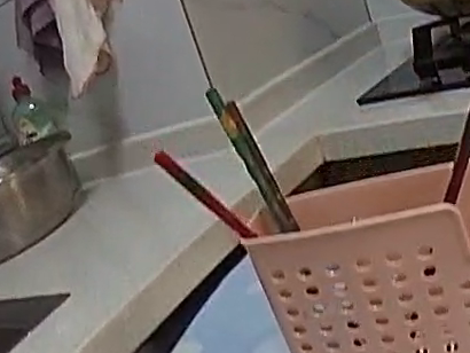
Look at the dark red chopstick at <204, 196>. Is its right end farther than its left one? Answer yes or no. Yes
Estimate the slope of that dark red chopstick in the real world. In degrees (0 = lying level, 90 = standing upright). 64 degrees
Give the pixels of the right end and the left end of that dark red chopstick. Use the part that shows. <254, 239> and <155, 153>
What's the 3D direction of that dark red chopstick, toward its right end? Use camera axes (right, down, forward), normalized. x=0.70, y=0.63, z=0.33
